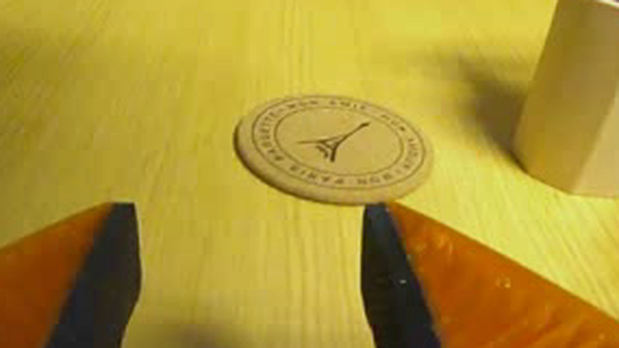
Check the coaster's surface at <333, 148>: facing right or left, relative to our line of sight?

Right.

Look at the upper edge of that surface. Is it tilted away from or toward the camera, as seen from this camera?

Away.

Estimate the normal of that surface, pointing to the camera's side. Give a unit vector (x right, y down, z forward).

x=0.15, y=-0.77, z=-0.62

